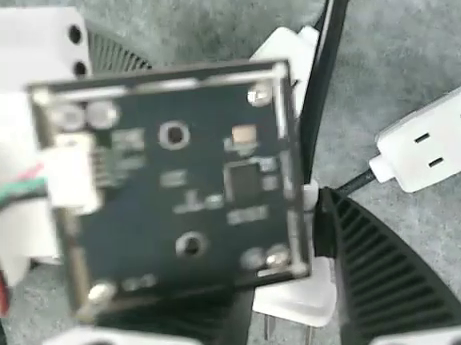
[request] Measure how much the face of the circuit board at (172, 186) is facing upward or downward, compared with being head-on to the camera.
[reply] 14 deg down
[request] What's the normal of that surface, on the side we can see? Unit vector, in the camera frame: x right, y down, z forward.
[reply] (0.06, 0.22, -0.97)
